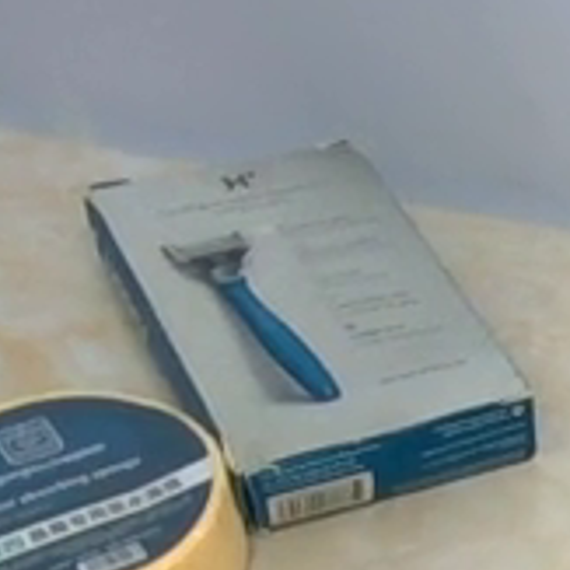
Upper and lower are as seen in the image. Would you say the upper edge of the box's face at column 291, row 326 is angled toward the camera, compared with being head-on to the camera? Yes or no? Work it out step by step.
Normal (right, down, forward): x=-0.13, y=-0.82, z=-0.56
Result: no
